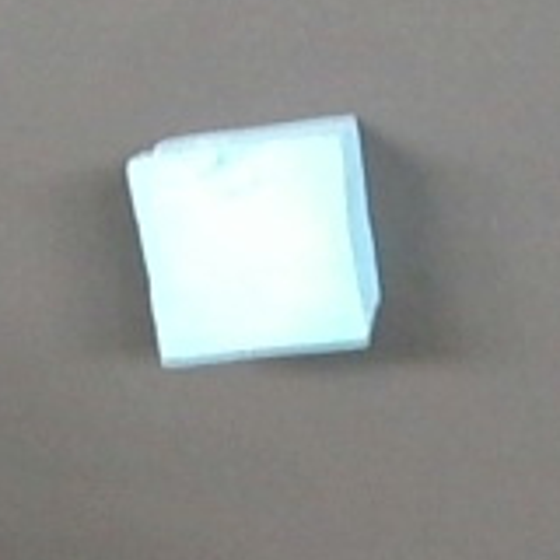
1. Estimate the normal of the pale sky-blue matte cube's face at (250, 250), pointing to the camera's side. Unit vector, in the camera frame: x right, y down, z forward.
x=-0.12, y=0.20, z=-0.97
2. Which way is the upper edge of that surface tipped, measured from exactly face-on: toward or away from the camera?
Toward the camera
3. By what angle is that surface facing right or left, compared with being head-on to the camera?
Left by 8 degrees
